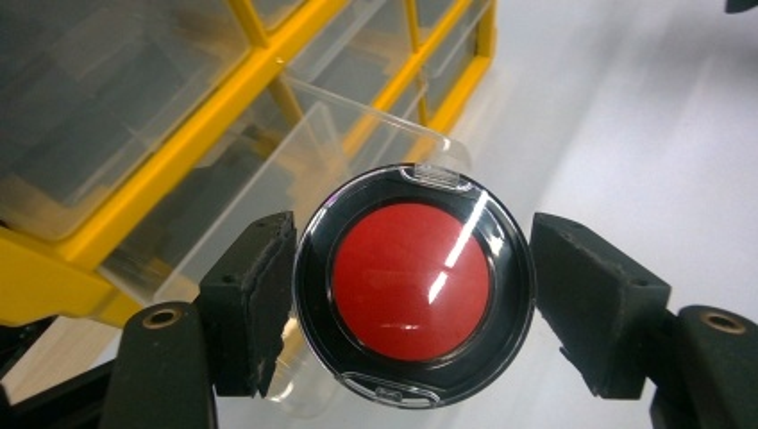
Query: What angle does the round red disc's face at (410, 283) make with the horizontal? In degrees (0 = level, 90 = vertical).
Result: 17°
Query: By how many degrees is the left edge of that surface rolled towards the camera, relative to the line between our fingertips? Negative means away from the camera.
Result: 0
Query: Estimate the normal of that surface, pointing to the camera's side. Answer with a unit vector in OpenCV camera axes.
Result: x=0.00, y=-0.26, z=-0.97
